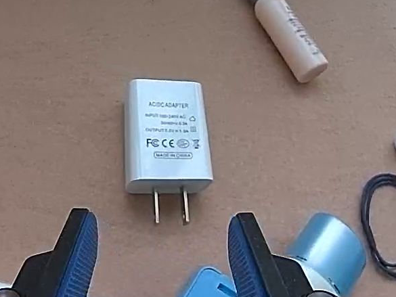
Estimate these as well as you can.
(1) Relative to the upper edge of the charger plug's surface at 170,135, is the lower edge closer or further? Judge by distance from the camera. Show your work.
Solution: Normal (right, down, forward): [0.29, -0.35, -0.89]
Result: closer
